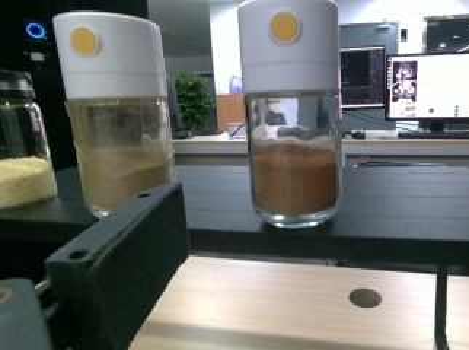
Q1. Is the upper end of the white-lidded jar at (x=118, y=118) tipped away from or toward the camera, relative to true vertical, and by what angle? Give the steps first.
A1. Ends: upper (x=108, y=12); lower (x=128, y=213)
Axis, lower to upper (right, down, forward): (-0.01, -0.97, -0.25)
Up: (-0.08, -0.96, -0.28)
Result: Away by 1 degree.

